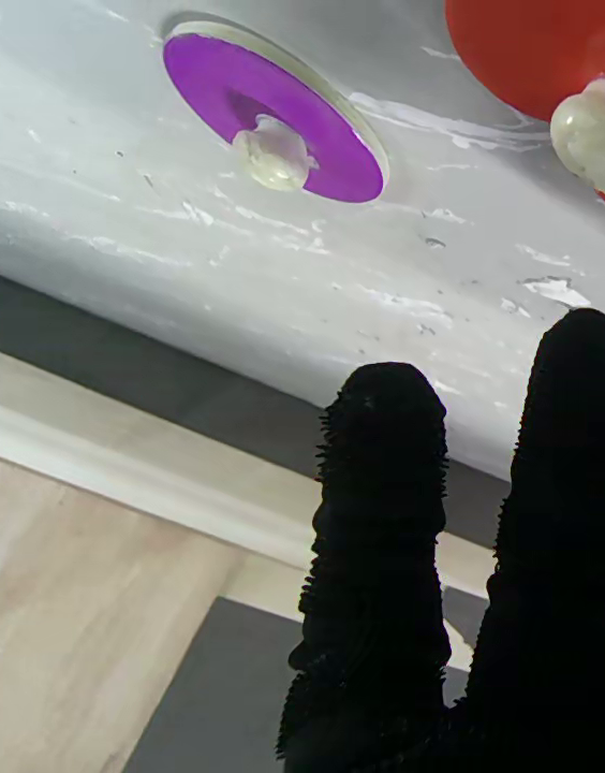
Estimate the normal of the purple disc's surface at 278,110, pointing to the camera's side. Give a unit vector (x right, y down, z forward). [-0.45, 0.88, -0.17]
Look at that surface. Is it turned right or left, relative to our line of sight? left
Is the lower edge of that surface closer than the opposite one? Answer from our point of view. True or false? false
